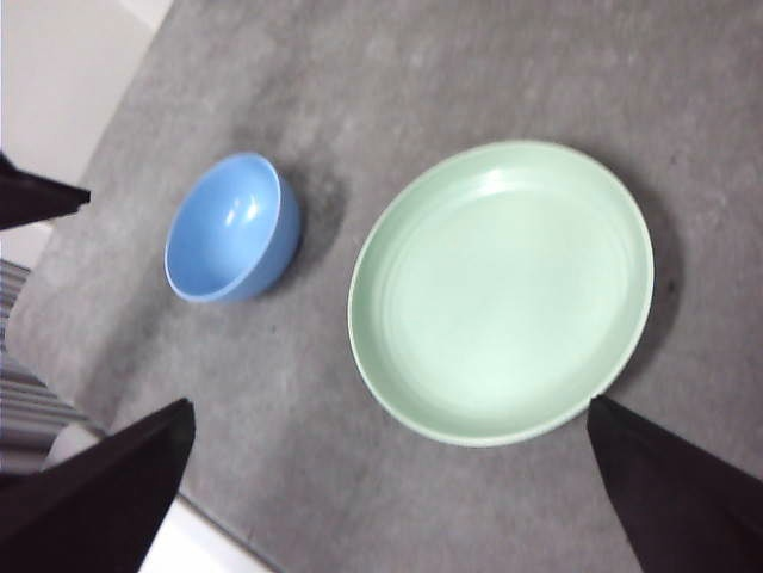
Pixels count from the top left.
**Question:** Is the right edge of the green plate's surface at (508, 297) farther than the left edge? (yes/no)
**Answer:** No

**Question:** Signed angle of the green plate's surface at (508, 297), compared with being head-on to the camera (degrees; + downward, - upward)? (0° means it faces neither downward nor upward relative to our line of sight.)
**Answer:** -20

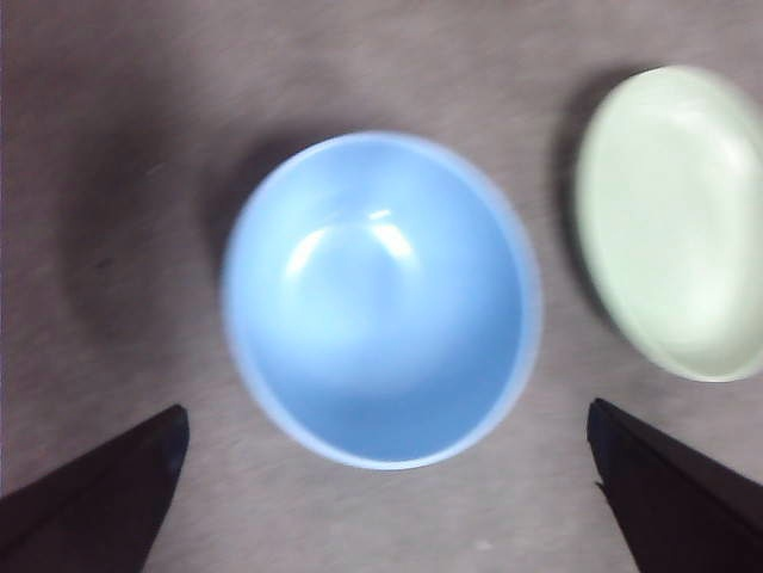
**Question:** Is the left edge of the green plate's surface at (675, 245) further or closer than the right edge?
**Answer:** Closer

